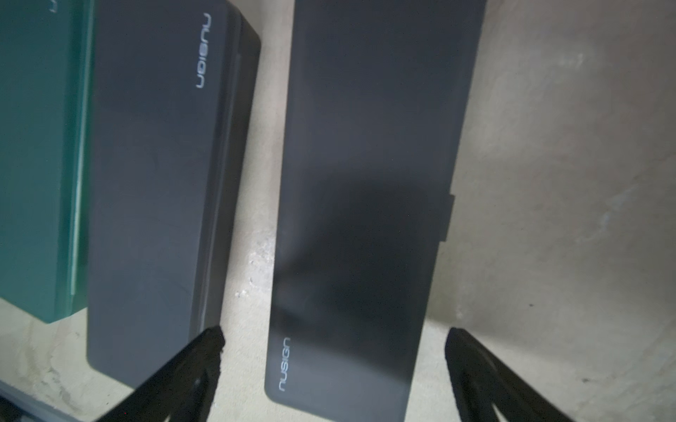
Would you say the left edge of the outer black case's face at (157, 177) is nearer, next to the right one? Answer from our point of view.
no
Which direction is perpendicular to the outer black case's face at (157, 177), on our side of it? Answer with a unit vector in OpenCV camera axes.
(-0.18, 0.15, -0.97)
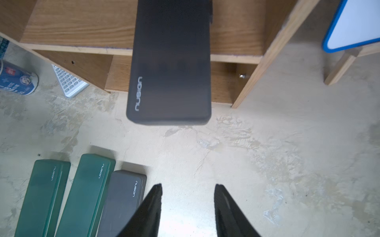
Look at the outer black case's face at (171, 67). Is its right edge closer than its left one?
yes
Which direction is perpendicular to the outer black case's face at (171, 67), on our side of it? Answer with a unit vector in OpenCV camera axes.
(-0.10, -0.21, -0.97)
